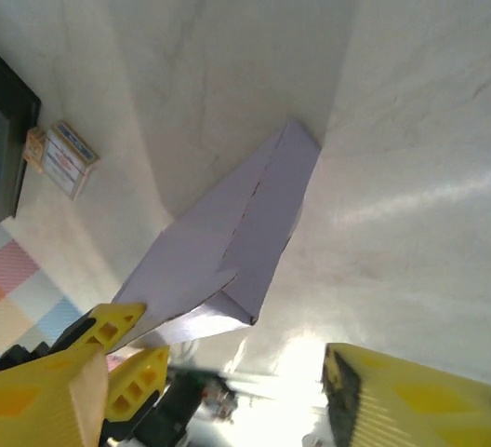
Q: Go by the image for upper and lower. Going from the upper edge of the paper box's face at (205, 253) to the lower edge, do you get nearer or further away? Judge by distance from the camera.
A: Nearer
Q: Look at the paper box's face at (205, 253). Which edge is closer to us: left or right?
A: The right edge
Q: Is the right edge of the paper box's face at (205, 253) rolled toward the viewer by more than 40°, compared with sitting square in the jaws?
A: Yep
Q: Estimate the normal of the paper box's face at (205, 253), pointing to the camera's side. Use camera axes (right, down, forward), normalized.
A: (-0.76, -0.57, -0.30)
